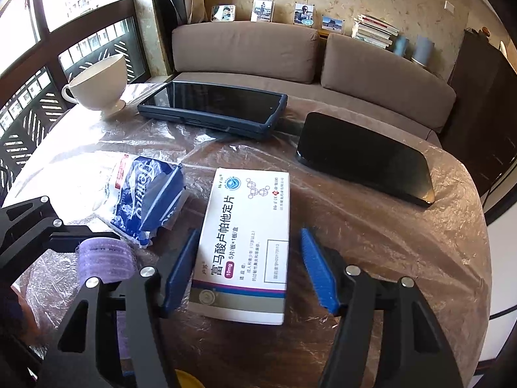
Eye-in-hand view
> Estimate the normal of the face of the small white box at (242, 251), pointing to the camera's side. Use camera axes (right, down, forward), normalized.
[0.02, -0.53, -0.85]
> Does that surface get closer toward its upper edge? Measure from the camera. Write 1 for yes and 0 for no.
0
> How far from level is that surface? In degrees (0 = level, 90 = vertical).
0°.
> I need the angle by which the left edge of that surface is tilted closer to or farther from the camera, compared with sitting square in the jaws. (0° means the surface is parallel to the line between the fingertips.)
Farther by 1°.
